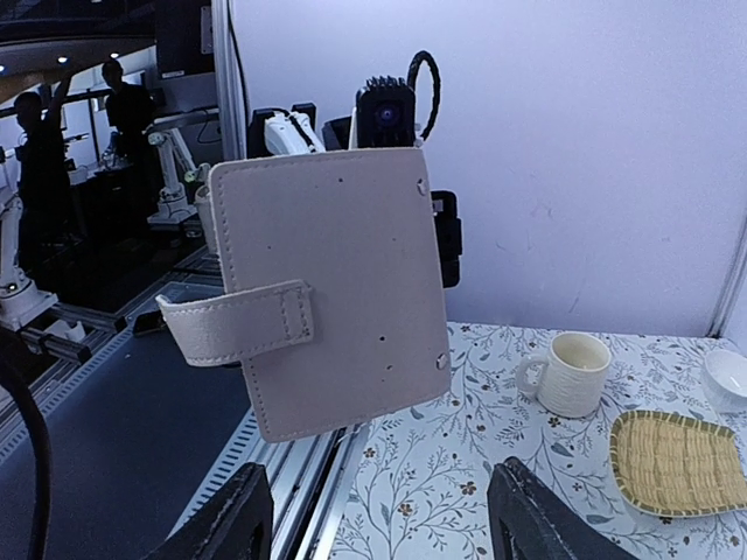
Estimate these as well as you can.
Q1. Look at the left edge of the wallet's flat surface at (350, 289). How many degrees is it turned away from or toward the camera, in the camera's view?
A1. Toward by 14 degrees.

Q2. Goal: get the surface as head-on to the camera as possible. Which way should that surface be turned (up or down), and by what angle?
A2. Turn it up by 3 degrees.

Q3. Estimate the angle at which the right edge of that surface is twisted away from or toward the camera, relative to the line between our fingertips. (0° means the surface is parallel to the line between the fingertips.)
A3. Away by 18 degrees.

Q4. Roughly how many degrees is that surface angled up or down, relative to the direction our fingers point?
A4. Up by 23 degrees.

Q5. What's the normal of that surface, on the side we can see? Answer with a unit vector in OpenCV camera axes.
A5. [0.30, 0.03, -0.95]

